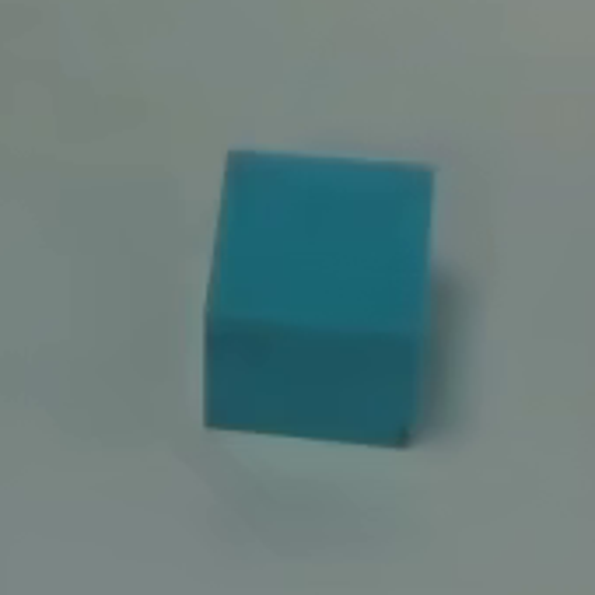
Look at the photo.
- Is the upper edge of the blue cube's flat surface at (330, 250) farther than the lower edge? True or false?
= True
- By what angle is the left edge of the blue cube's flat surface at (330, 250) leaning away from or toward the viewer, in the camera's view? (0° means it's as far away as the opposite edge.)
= 5 degrees toward
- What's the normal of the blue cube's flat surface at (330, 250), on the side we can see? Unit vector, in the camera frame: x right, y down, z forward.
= x=0.06, y=-0.60, z=-0.80
